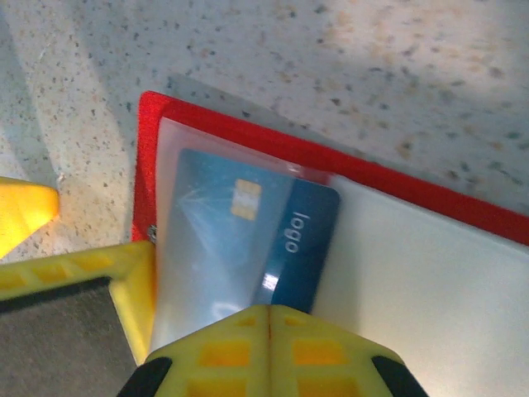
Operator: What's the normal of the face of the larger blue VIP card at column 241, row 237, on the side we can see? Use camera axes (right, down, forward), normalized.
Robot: (-0.49, 0.05, -0.87)
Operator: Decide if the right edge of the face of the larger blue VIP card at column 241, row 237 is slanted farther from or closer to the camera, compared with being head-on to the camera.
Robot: closer to the camera
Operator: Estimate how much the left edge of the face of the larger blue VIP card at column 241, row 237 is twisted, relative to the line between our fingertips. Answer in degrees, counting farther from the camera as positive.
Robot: 29
